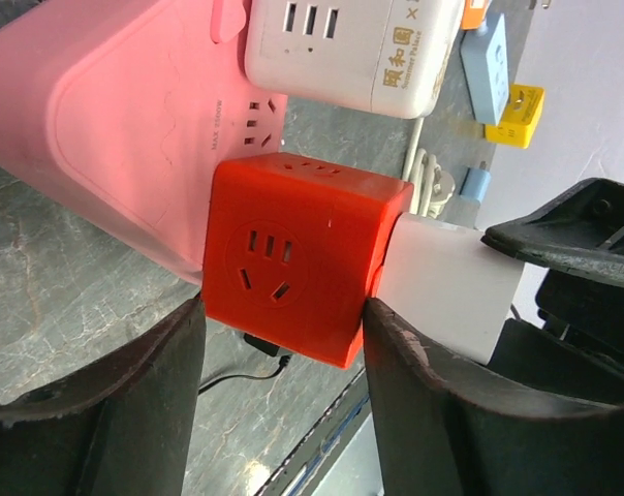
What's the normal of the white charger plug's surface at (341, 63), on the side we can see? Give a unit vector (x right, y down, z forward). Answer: [-0.35, 0.46, -0.81]
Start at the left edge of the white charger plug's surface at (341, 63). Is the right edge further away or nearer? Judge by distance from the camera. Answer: Nearer
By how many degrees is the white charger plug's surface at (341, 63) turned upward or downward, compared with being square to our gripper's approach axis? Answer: 20° upward
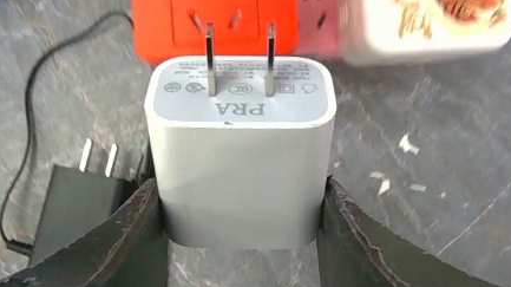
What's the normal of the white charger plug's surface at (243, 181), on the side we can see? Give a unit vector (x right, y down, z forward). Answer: [0.03, 0.68, -0.73]
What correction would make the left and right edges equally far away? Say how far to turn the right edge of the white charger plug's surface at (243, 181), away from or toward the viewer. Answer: Turn it 1° toward the viewer
